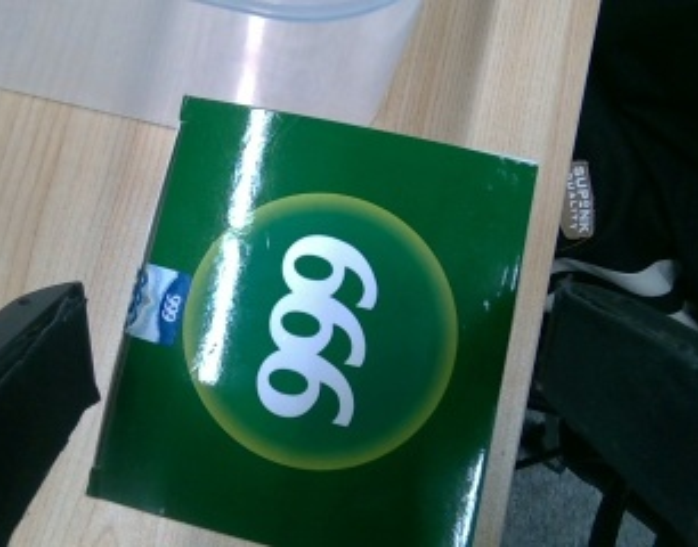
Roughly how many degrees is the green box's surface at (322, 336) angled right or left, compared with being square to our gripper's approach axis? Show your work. Normal (right, down, forward): x=0.12, y=-0.12, z=-0.99
Fingers: x=-0.16, y=-0.32, z=0.94
Result: 3° left.
